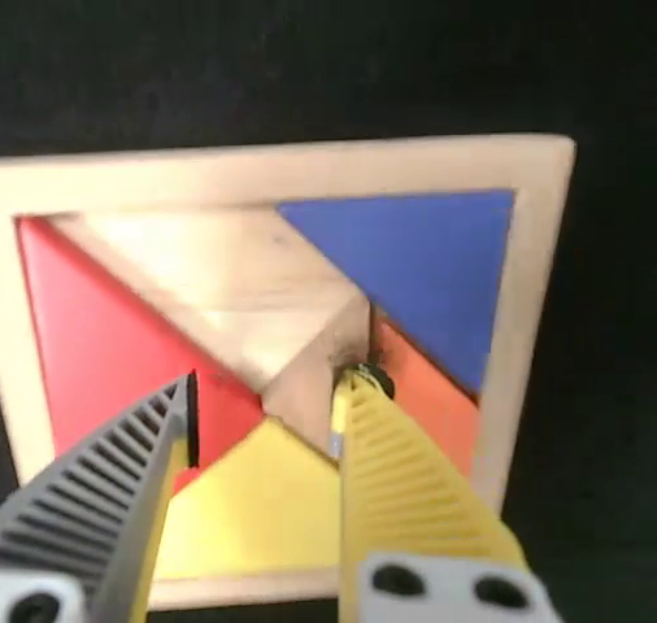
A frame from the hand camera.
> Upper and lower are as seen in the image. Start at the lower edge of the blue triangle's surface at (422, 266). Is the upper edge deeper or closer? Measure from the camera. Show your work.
Normal (right, down, forward): [0.14, 0.43, -0.89]
Result: closer
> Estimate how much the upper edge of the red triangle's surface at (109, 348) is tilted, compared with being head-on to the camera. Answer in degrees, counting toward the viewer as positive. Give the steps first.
Normal (right, down, forward): [0.17, 0.42, -0.89]
Result: 29
